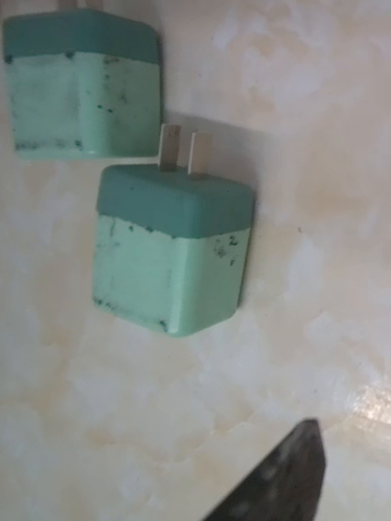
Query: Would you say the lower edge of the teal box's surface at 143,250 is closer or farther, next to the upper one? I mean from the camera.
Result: farther
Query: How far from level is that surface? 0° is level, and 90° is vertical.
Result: 2°
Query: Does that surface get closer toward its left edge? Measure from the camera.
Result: no
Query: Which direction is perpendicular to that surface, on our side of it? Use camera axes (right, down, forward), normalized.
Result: [-0.73, 0.17, -0.67]
